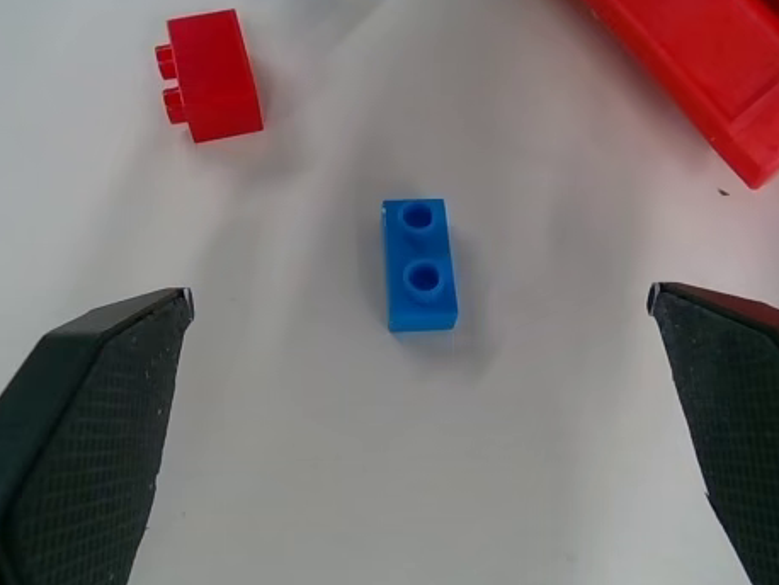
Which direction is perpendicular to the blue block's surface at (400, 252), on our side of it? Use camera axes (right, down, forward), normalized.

[-0.01, -0.31, -0.95]

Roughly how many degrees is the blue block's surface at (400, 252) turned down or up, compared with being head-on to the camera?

21° up

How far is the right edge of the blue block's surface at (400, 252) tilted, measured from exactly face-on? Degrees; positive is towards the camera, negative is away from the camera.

0

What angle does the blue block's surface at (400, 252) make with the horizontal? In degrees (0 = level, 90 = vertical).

6°

